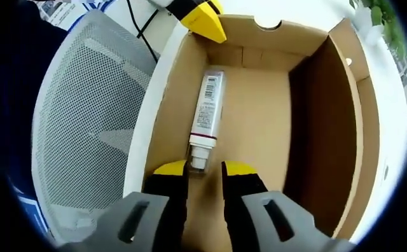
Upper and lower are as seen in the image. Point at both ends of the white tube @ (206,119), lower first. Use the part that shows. (198,168) and (215,69)
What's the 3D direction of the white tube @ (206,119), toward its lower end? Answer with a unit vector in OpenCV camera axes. x=-0.17, y=0.98, z=-0.14
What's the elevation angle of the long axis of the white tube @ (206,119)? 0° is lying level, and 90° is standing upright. 2 deg
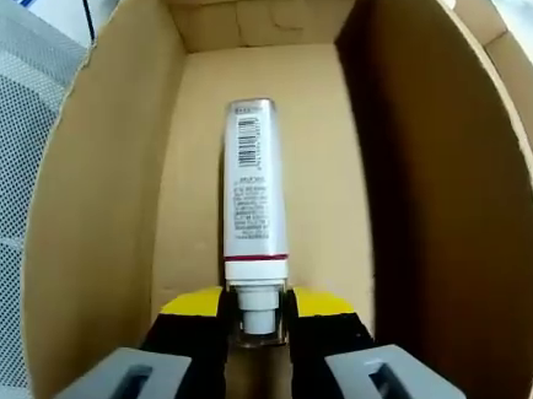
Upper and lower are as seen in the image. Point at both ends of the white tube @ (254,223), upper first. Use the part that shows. (251,98) and (257,346)
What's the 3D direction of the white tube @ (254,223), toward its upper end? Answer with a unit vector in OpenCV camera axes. x=-0.04, y=-0.97, z=0.23
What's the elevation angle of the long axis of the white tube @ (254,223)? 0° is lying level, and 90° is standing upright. 4 deg
